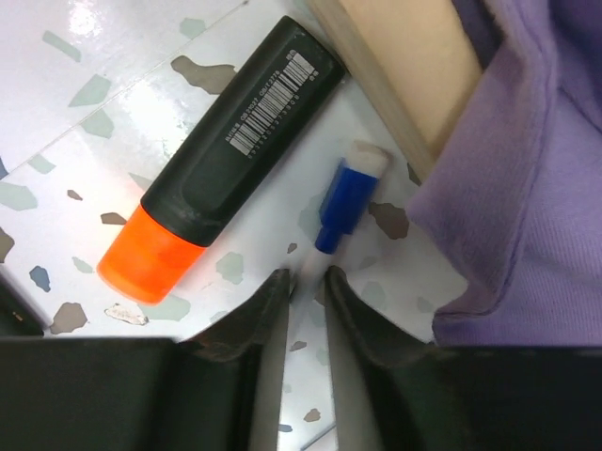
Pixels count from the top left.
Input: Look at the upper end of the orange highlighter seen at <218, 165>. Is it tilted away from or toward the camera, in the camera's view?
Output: Toward the camera.
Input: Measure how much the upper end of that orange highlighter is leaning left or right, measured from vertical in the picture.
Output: Right by 38°.
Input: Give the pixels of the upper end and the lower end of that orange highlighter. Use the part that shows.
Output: <316, 40> and <121, 292>
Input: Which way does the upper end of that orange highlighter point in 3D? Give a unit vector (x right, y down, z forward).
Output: (0.64, -0.72, -0.26)
